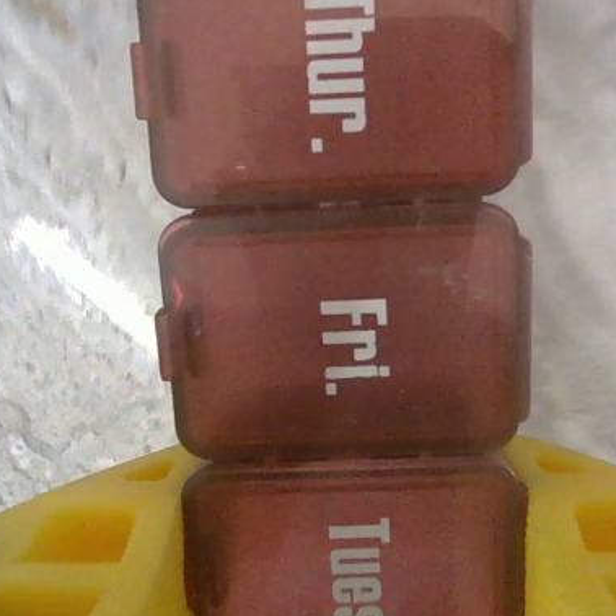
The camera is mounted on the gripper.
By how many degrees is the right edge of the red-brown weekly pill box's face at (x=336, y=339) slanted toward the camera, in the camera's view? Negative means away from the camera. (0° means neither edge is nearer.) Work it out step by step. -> Normal (right, down, forward): (-0.09, 0.28, -0.95)
Result: 3
